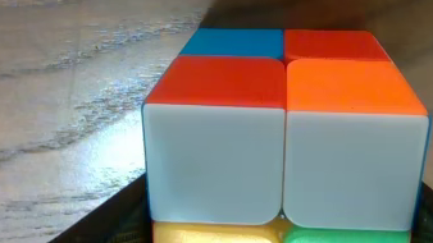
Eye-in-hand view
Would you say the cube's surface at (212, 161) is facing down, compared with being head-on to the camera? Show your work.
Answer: Normal (right, down, forward): (-0.16, 0.42, -0.89)
Result: yep
